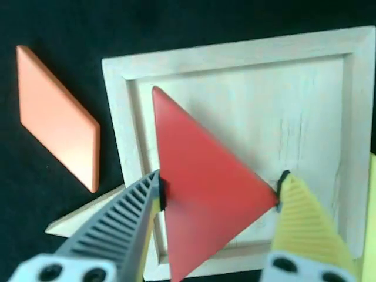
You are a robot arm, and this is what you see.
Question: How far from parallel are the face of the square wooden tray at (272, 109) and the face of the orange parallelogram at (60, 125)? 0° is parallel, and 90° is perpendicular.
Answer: 2 deg

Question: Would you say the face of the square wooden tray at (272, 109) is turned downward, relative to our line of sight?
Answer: Yes

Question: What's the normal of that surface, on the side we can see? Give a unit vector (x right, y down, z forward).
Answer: (0.02, 0.29, -0.96)

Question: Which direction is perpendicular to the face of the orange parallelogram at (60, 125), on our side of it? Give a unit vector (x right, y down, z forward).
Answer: (-0.02, 0.29, -0.96)

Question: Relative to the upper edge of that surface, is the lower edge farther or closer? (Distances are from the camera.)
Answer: Farther

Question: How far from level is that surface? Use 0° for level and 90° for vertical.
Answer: 2 deg

